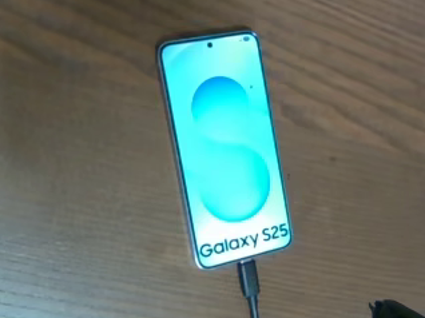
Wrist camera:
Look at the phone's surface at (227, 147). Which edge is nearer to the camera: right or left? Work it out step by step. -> Normal (right, down, forward): [0.38, -0.01, -0.92]
Result: Left.
